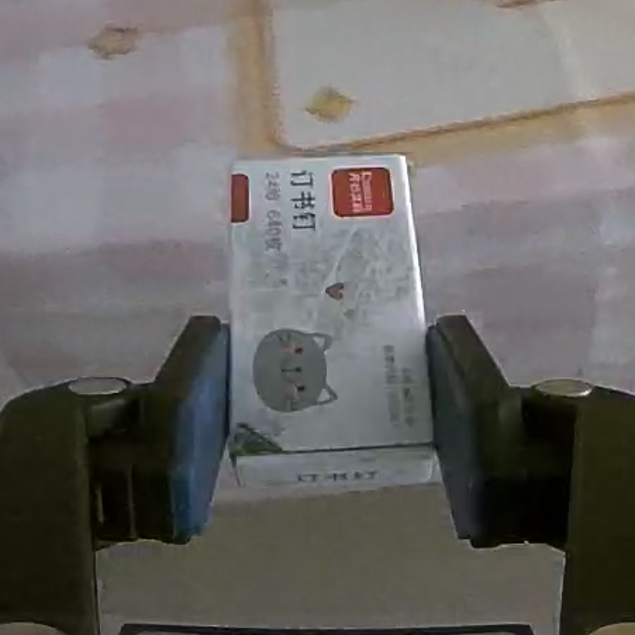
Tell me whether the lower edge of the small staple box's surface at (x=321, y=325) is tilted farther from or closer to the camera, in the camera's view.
Closer.

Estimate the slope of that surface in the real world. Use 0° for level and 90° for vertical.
7 deg.

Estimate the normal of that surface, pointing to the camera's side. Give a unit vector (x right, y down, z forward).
(-0.02, -0.49, -0.87)

